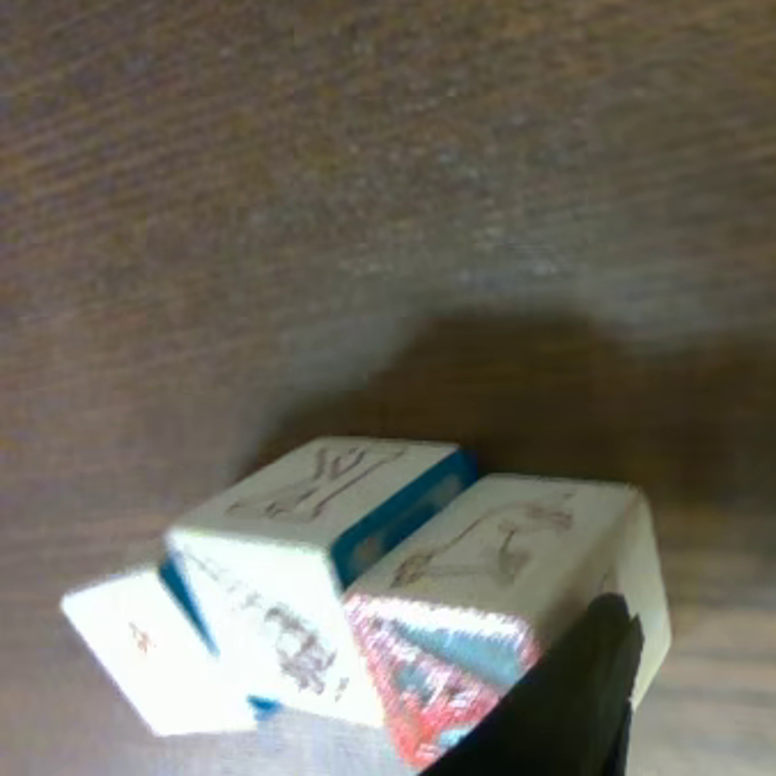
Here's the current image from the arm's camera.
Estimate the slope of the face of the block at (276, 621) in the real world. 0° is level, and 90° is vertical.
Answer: 2°.
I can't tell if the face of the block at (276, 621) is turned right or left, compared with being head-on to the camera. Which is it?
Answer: Left.
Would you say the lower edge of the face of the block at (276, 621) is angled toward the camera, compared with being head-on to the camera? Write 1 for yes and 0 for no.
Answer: 0
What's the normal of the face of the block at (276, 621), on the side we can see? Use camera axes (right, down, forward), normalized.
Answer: [-0.63, 0.38, -0.67]
